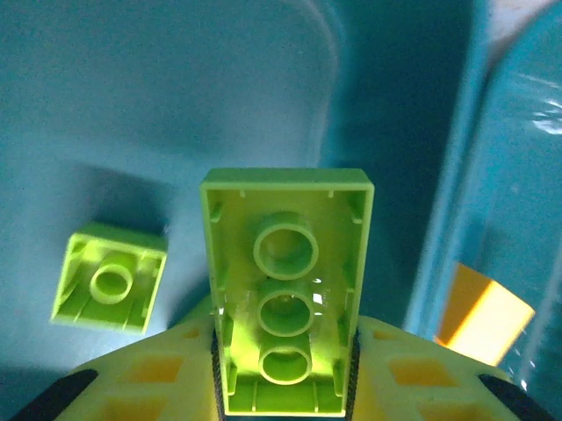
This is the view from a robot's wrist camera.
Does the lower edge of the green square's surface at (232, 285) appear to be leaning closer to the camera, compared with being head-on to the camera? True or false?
false
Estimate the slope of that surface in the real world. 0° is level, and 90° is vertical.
17 deg
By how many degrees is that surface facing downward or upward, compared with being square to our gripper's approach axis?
8 deg upward
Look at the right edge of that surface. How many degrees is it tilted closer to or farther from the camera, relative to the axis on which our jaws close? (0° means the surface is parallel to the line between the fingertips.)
1 deg farther from the camera
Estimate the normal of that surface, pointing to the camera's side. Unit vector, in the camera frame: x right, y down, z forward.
x=0.00, y=0.32, z=-0.95
